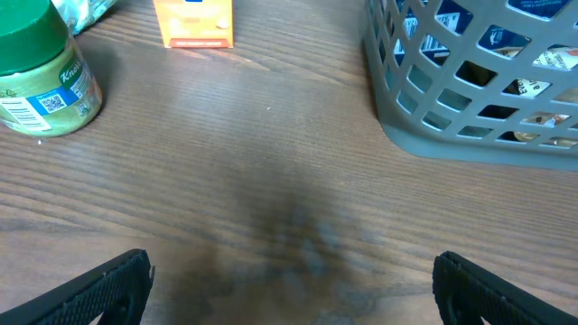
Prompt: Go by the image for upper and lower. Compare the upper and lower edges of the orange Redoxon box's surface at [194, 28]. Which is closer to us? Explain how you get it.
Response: Normal (right, down, forward): [0.18, 0.83, -0.53]
Result: upper

